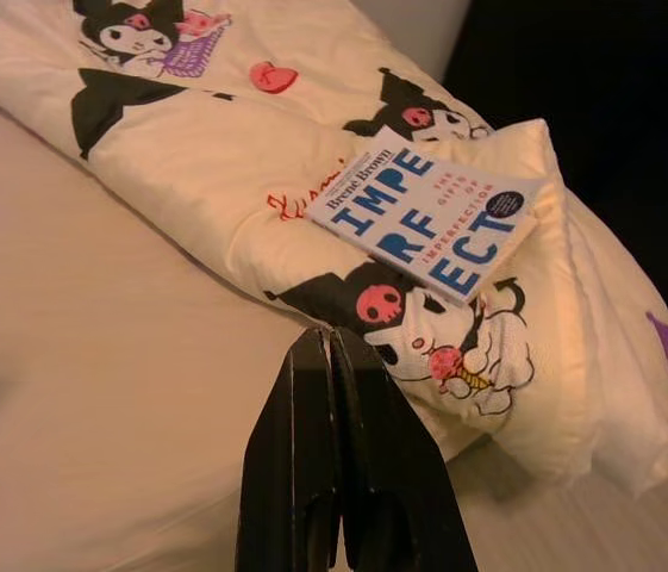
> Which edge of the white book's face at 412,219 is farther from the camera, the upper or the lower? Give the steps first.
Normal (right, down, forward): (-0.13, -0.58, -0.81)
Result: Upper.
